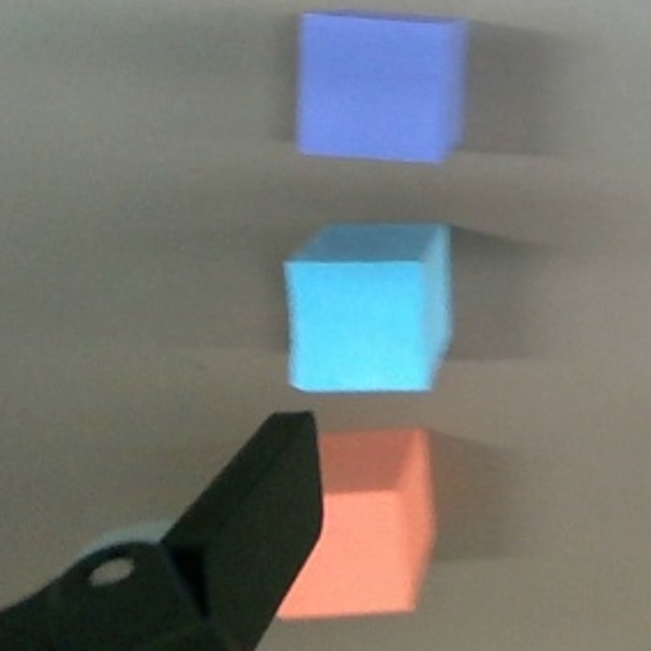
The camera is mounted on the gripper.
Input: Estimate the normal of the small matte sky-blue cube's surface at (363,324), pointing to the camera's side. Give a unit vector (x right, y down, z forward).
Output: x=-0.26, y=0.34, z=-0.90
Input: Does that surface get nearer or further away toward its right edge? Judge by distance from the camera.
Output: nearer
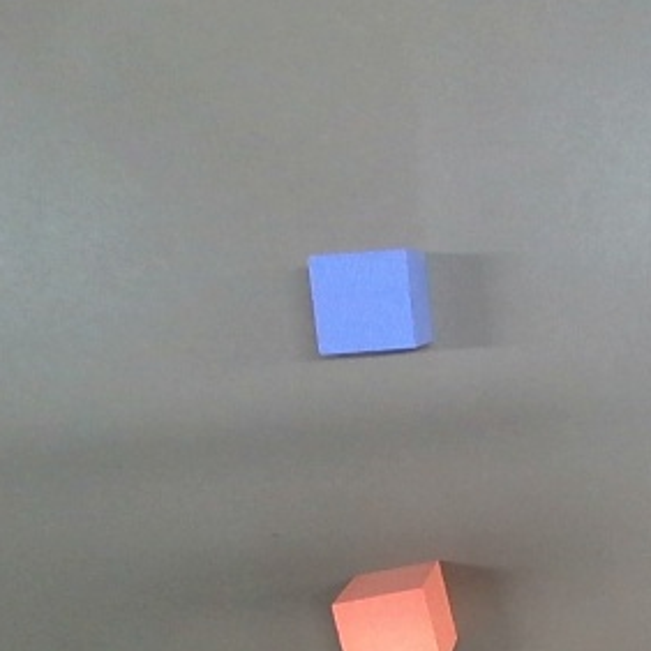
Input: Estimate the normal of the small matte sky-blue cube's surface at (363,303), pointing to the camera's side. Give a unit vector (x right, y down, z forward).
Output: x=-0.29, y=0.09, z=-0.95
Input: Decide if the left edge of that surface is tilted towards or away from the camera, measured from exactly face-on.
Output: away
